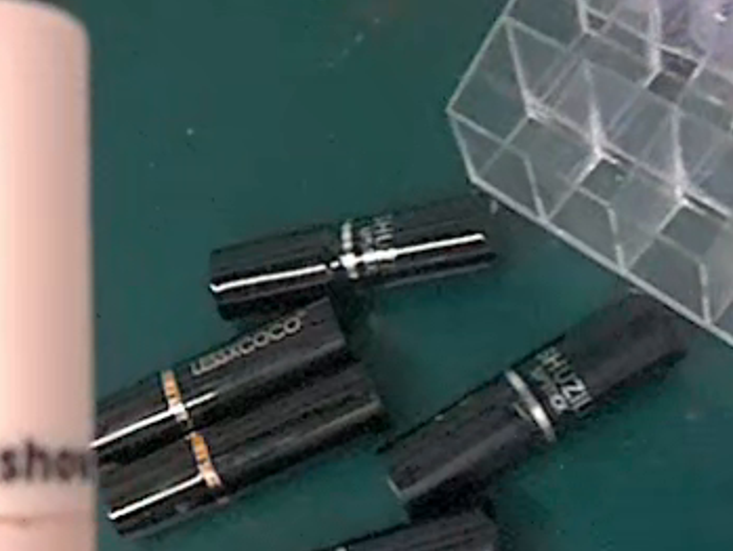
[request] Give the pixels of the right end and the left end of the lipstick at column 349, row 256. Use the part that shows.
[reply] column 497, row 224 and column 209, row 287
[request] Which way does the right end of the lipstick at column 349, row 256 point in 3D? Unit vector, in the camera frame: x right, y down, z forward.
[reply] x=0.98, y=-0.19, z=-0.05
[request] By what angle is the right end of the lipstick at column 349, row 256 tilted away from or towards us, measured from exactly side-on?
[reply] 4° towards us
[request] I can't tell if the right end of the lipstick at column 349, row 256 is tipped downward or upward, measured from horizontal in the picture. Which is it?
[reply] Upward
